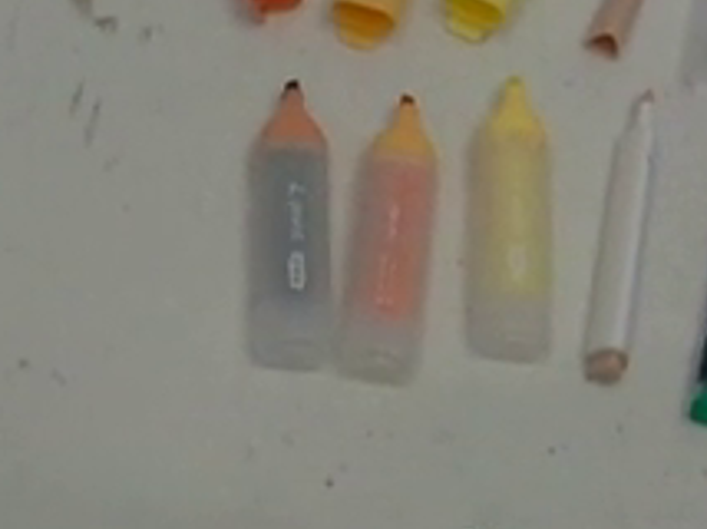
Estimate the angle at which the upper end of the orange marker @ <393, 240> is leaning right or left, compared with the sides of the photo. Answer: Right by 6 degrees
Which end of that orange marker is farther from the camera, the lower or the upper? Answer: Upper
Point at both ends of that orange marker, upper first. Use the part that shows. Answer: <407, 97> and <379, 380>
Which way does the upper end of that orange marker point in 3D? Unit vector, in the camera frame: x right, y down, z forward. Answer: [0.10, -0.88, 0.46]
